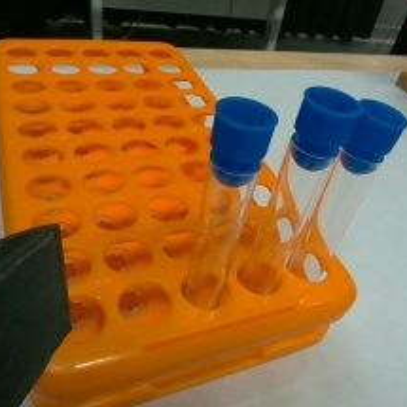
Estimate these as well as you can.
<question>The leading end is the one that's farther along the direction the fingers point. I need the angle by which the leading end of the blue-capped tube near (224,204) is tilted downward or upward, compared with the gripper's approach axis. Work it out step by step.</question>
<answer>Ends: lower (198,306); upper (250,99)
Axis, upper to lower (right, down, forward): x=-0.15, y=0.73, z=0.66
Fingers: x=0.06, y=-0.25, z=0.97
Result: Down by 63°</answer>
